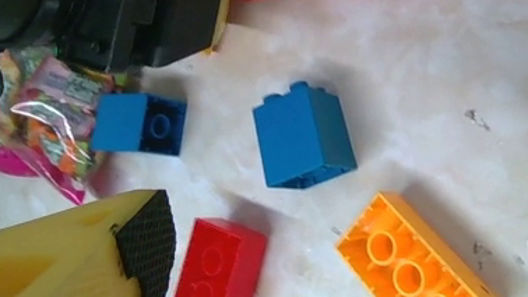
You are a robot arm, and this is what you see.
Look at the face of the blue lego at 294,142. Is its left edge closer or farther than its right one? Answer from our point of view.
farther
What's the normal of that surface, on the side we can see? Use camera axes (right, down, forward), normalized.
(-0.59, -0.10, -0.80)
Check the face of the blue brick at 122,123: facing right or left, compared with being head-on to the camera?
left
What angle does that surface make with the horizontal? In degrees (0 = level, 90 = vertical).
1°
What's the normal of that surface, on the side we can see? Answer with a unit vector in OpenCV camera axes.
(-0.58, -0.09, -0.81)
